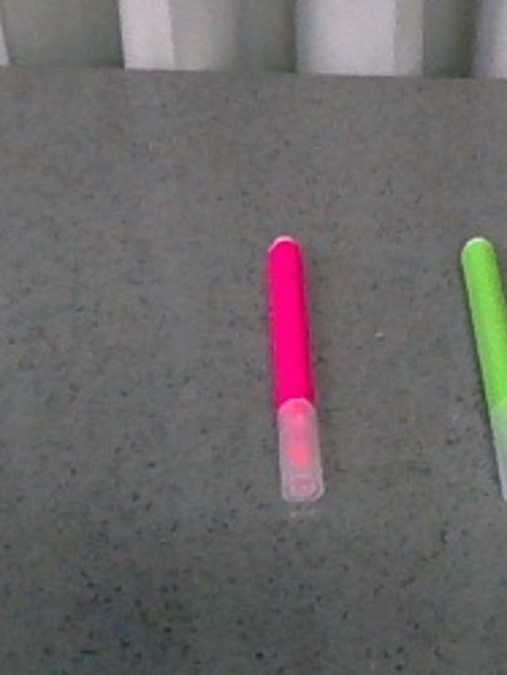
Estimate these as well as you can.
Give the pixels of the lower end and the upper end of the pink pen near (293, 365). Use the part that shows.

(303, 502) and (283, 236)

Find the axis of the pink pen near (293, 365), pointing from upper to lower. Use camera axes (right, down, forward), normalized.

x=0.03, y=0.73, z=-0.69

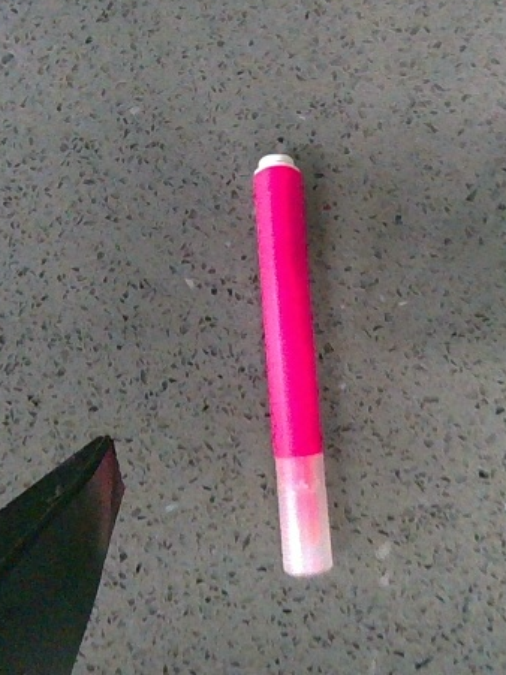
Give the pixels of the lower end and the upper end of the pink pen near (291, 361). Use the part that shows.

(307, 575) and (275, 154)

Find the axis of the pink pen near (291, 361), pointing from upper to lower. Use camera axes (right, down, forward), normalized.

x=0.07, y=0.99, z=-0.13

